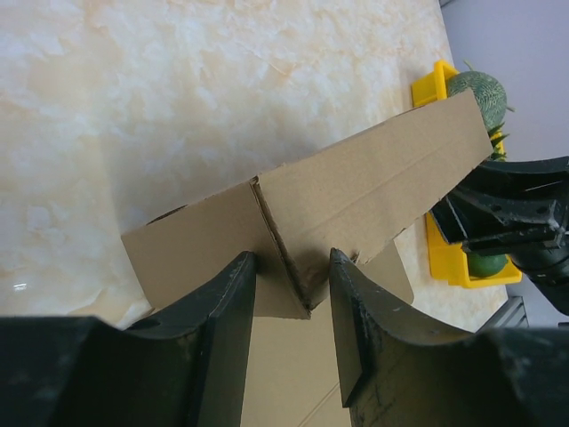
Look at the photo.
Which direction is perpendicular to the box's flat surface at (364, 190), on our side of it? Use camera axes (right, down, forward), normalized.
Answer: (0.62, -0.21, -0.76)
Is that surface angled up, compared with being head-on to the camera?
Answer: Yes.
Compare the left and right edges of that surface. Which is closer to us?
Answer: Left.
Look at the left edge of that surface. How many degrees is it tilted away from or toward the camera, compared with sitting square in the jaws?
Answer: 40 degrees toward.
